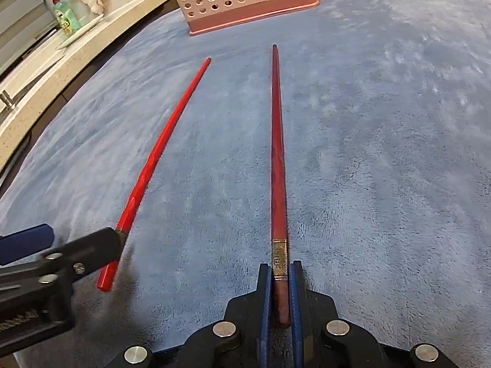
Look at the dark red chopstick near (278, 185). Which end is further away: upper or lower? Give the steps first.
Ends: upper (274, 45); lower (282, 326)
Axis, lower to upper (right, down, forward): x=0.05, y=-0.78, z=0.63
Result: the upper end
